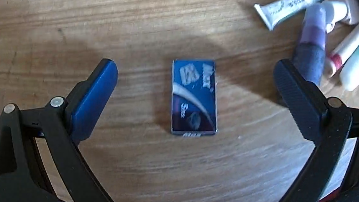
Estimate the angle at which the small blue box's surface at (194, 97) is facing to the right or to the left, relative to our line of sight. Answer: right by 4 degrees
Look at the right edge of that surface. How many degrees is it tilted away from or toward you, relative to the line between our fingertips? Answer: away by 3 degrees
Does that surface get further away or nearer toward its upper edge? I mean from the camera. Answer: further away
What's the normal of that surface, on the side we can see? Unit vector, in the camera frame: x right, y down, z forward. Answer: x=0.00, y=-0.14, z=-0.99
